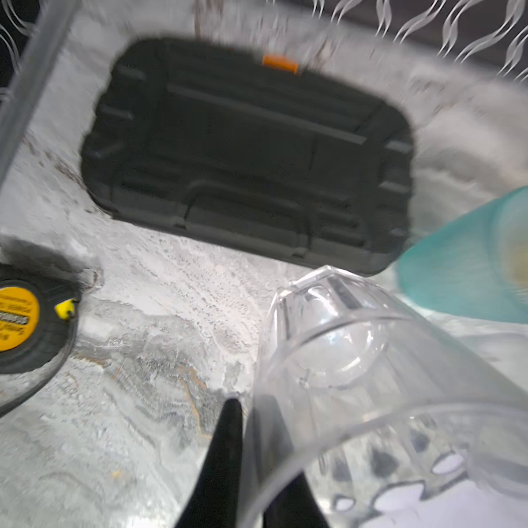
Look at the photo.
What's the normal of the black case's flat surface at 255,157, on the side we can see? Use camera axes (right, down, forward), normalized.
[0.13, -0.16, -0.98]
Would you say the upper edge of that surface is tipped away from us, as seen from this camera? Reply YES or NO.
YES
